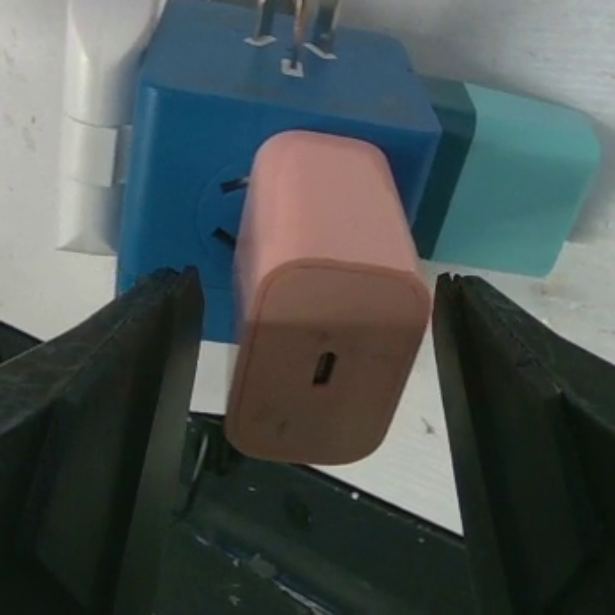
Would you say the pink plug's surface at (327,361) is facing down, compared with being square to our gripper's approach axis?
no
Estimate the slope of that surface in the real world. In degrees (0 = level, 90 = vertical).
38 degrees
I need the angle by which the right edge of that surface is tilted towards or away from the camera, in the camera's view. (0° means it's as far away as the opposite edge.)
2 degrees away
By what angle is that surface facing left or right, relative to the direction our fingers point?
2 degrees right
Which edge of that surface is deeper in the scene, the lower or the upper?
lower
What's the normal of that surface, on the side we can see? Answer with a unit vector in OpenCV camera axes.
[0.00, 0.58, -0.81]
